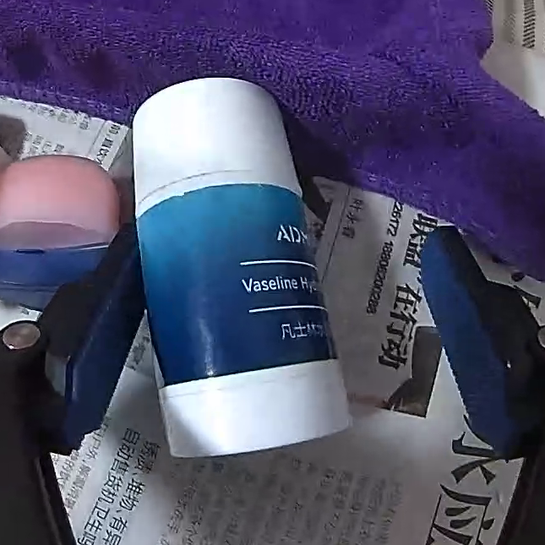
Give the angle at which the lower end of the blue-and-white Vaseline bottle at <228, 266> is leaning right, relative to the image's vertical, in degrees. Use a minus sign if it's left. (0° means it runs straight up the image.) 7
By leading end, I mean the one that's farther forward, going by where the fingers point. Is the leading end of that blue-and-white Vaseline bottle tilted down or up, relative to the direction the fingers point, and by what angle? 44° up
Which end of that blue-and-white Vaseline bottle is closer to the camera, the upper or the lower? the lower end
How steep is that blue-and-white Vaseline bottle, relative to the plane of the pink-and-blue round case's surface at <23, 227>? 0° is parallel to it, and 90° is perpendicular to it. 0°
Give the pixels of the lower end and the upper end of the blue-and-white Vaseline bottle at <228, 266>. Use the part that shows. <256, 452> and <208, 77>
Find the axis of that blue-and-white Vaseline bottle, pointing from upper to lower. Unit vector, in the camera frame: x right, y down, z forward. [0.15, 0.97, -0.22]
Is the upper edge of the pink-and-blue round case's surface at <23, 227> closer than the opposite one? no
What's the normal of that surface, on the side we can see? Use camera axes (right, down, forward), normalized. [0.12, -0.23, -0.96]
